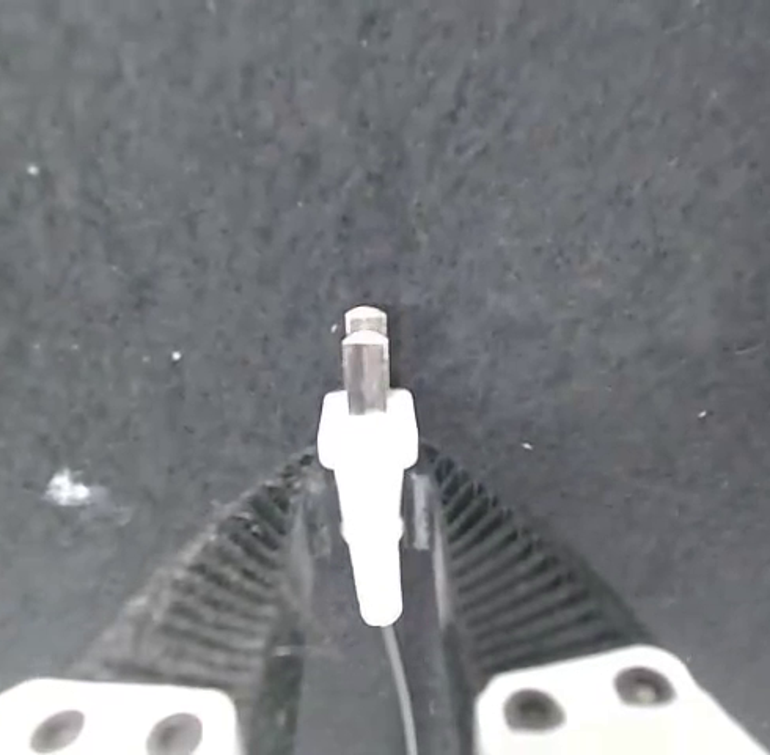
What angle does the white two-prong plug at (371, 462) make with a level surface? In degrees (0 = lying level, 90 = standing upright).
1°
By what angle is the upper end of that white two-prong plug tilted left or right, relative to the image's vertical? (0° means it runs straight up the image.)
2° left
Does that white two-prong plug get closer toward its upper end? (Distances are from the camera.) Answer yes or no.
yes
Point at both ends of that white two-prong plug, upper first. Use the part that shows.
(365, 307) and (378, 628)
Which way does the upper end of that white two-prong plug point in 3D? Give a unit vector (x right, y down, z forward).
[-0.03, -0.95, -0.32]
